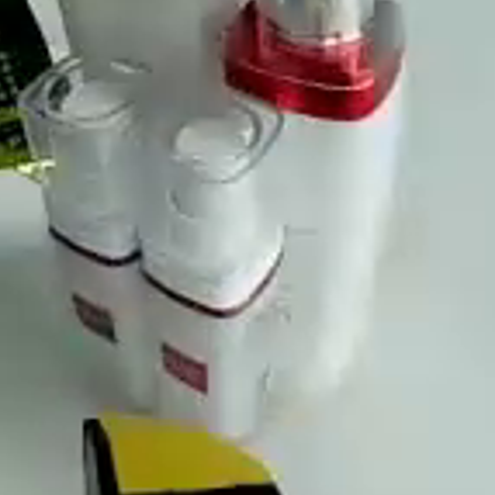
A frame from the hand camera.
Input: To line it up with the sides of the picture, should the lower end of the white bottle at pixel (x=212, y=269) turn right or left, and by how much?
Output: turn it left by 1°
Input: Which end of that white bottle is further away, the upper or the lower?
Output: lower
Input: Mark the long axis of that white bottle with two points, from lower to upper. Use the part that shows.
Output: (x=211, y=439) and (x=204, y=99)
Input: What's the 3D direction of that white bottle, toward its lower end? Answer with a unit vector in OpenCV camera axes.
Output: x=0.00, y=0.74, z=0.67
